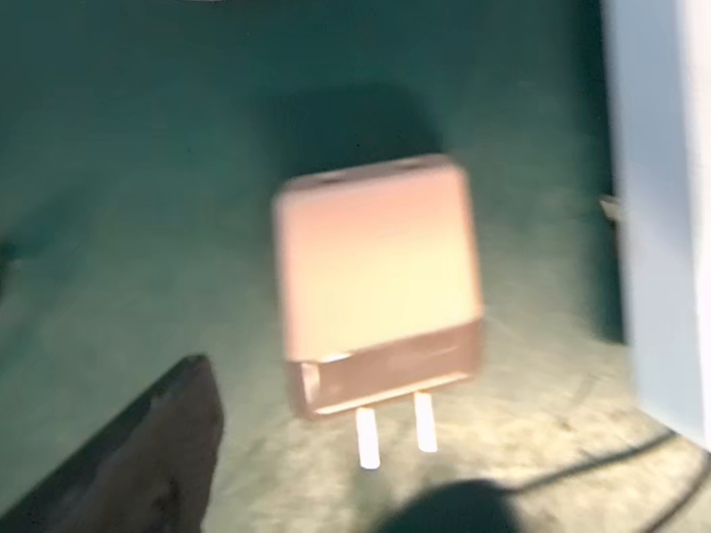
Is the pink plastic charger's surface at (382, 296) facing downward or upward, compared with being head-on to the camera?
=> Down.
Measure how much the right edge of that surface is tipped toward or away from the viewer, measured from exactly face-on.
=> Away by 6 degrees.
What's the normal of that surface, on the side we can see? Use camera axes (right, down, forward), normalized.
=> [0.06, 0.26, -0.96]
